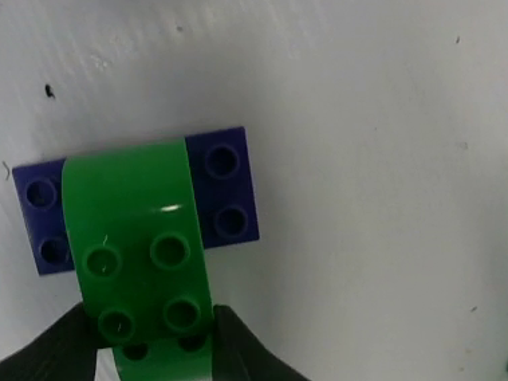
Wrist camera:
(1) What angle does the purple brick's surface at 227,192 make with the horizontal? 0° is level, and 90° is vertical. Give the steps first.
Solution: Normal (right, down, forward): (0.16, 0.16, -0.97)
Up: (0.14, 0.20, -0.97)
Result: 3°.
